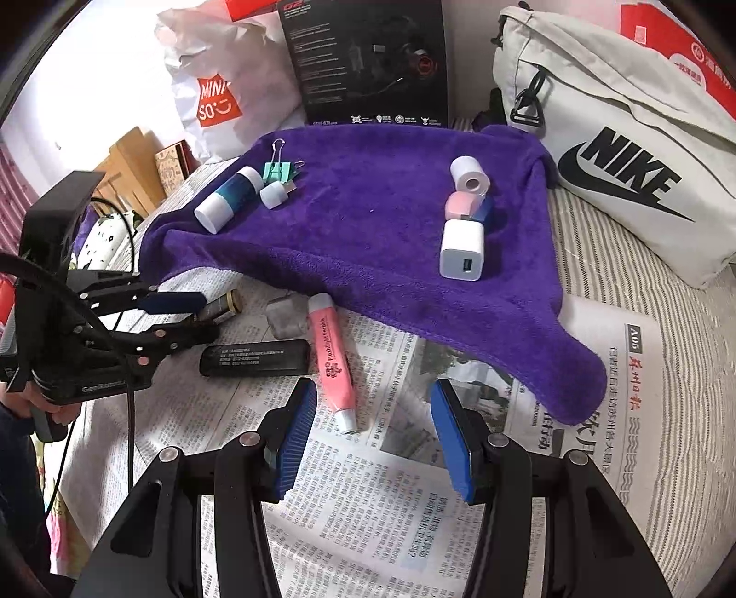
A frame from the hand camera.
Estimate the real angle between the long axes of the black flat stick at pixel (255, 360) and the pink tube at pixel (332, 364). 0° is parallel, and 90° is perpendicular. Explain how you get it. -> Ends: right (312, 357); left (198, 362)
Axis, left to right (right, down, forward): (0.99, -0.10, -0.10)
Other ends: upper (319, 293); lower (348, 433)
Other axis, lower to upper: (-0.24, -0.80, 0.56)
Result: 78 deg
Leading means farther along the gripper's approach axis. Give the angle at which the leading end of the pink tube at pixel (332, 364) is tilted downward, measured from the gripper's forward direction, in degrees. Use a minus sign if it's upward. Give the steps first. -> Ends: upper (319, 293); lower (348, 433)
Axis, lower to upper (right, down, forward): (-0.24, -0.80, 0.56)
Fingers: (0.02, -0.21, 0.98)
Result: -43
